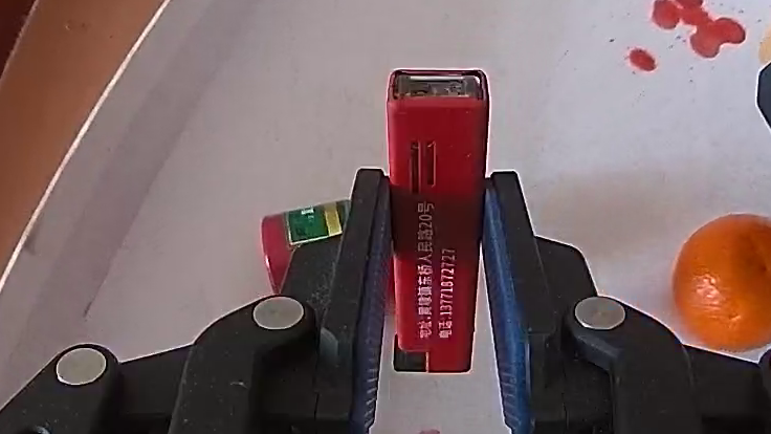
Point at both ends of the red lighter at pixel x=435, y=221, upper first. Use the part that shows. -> x=440, y=68 and x=429, y=374
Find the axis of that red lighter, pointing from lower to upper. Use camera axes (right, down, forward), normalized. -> x=0.00, y=-0.85, z=-0.53
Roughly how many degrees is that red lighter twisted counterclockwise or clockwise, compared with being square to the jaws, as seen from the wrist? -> 1° clockwise
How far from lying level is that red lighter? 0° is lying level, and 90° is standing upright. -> 56°
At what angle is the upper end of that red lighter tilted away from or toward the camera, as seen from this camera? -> 35° toward the camera
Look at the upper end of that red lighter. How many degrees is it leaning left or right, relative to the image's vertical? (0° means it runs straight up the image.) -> 2° right
